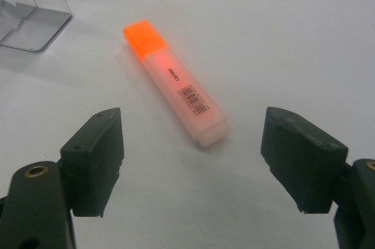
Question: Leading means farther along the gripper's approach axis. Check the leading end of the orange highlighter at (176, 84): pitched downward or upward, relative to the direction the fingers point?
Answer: Upward

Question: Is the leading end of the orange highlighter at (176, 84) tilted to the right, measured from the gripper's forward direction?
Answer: No

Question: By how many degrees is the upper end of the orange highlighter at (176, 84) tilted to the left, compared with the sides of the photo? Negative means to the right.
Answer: 36

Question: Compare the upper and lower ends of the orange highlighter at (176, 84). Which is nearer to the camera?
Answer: The lower end

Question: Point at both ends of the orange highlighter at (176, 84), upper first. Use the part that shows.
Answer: (131, 22) and (218, 141)

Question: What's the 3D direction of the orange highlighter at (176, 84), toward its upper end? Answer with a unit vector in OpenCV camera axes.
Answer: [-0.51, -0.75, 0.41]

